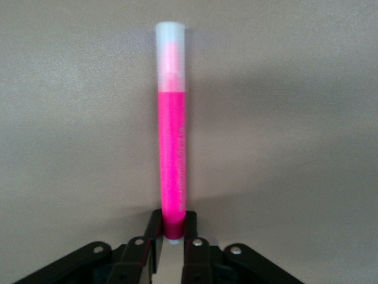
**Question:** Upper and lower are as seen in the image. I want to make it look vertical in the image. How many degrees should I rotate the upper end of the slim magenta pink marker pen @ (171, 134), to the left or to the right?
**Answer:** turn it right by 1°

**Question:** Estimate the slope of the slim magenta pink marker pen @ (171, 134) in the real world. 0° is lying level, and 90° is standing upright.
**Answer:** 2°

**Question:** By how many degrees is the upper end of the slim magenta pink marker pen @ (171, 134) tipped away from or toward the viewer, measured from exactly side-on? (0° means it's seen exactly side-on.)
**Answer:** toward by 13°

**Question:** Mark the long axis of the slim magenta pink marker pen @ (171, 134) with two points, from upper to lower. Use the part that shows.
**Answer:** (170, 22) and (173, 242)

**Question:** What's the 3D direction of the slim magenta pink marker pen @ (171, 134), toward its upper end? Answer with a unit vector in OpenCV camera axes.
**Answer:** [0.00, -0.98, -0.21]

